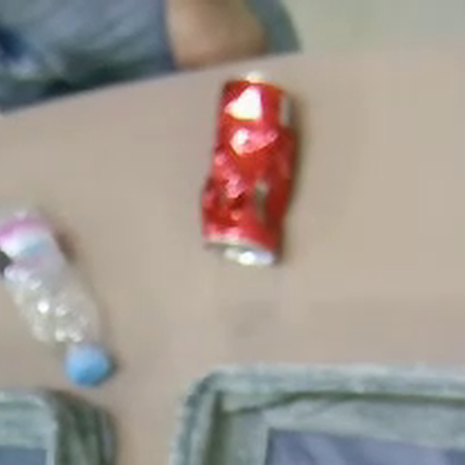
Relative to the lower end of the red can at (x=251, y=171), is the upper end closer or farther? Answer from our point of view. Farther
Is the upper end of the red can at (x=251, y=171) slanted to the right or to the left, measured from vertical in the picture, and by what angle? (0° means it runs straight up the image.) Right by 8 degrees
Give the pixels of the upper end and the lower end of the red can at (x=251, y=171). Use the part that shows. (x=263, y=81) and (x=236, y=262)
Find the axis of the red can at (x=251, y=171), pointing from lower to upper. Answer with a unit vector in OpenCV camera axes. x=0.21, y=-0.96, z=0.19
